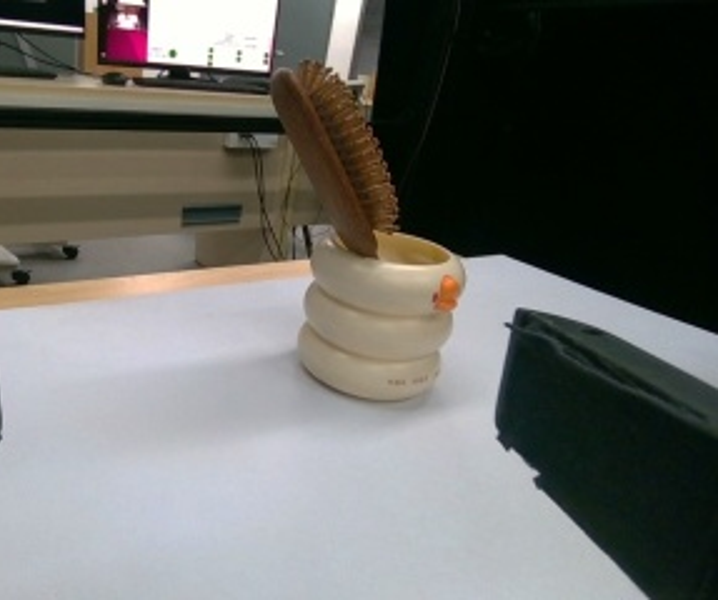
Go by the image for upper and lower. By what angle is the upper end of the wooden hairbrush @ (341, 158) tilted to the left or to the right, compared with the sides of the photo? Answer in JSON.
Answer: {"direction": "left", "degrees": 24}
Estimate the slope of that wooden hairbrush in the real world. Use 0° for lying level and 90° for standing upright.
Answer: 57 degrees.
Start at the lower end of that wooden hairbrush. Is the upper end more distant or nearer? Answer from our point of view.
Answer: Nearer.
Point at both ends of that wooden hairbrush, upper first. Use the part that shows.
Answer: (298, 60) and (383, 253)
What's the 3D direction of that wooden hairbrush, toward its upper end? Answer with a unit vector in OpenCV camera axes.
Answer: [-0.37, -0.84, -0.40]
